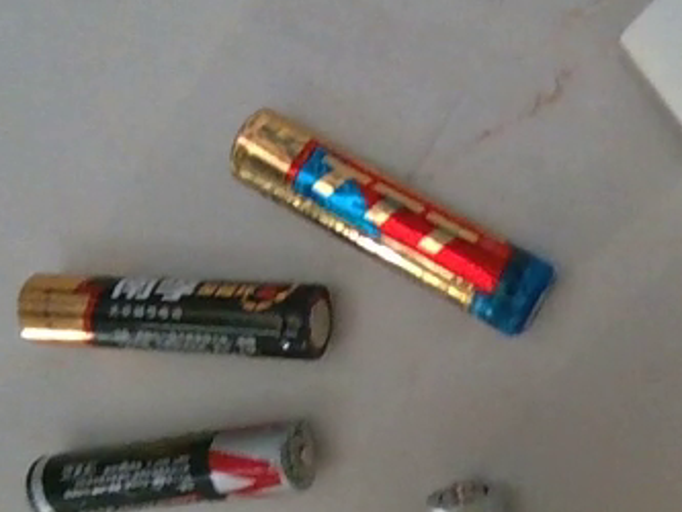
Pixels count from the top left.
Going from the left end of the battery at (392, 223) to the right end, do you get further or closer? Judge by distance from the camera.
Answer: Closer.
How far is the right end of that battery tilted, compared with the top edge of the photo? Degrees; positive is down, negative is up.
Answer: 29
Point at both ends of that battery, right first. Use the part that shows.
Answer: (539, 306) and (237, 135)
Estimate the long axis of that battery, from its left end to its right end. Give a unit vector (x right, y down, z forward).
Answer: [0.83, 0.47, -0.31]
